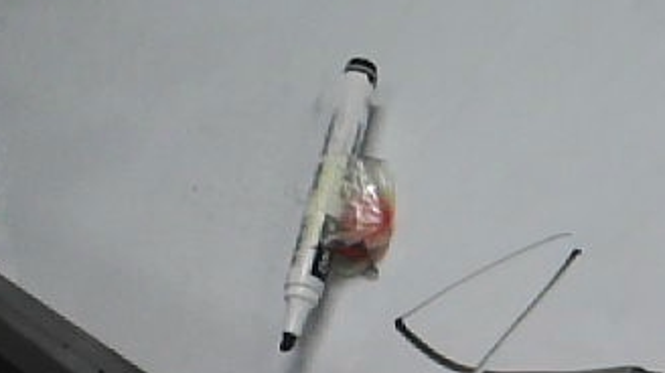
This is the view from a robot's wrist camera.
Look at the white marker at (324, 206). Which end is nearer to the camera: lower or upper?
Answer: The lower end.
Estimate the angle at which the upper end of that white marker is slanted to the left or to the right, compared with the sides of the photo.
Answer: 15° to the right.
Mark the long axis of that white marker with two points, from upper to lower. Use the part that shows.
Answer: (364, 59) and (285, 350)
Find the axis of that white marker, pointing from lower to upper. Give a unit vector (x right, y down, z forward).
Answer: [0.23, -0.84, 0.50]
